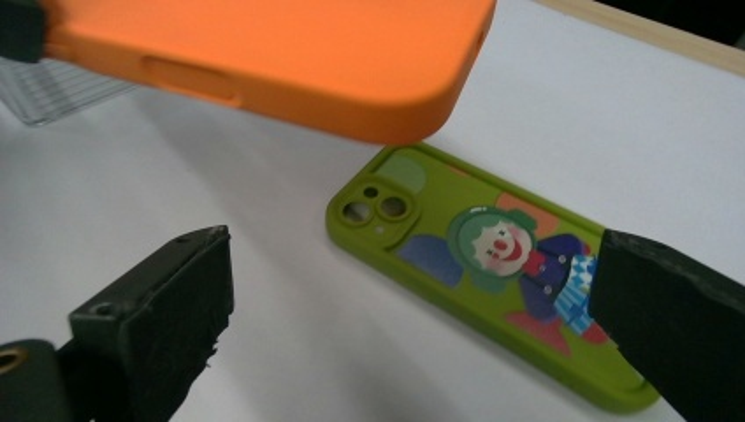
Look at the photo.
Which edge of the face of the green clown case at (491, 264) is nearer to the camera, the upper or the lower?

the lower edge

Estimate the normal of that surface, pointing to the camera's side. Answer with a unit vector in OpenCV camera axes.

x=0.01, y=-0.60, z=-0.80

